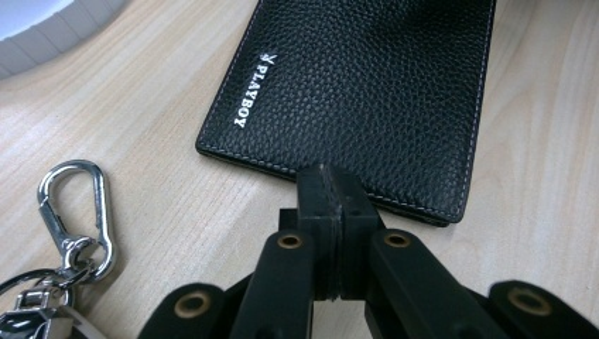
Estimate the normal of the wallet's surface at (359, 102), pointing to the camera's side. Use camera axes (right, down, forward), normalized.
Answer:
[0.00, -0.32, -0.95]
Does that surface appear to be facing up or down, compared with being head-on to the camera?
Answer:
Up
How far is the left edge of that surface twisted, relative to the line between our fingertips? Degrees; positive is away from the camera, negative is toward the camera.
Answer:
0
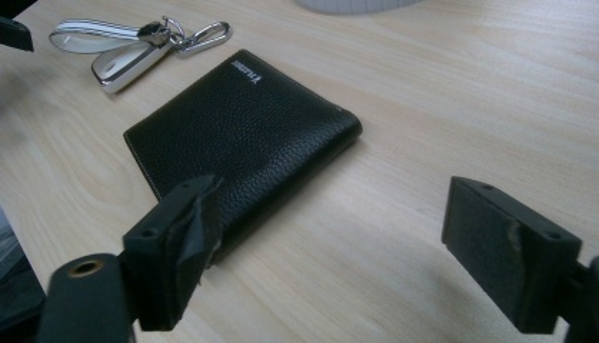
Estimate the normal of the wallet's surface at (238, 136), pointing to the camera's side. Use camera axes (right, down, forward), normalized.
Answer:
[-0.27, -0.50, -0.83]
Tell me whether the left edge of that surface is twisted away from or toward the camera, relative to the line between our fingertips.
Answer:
Away
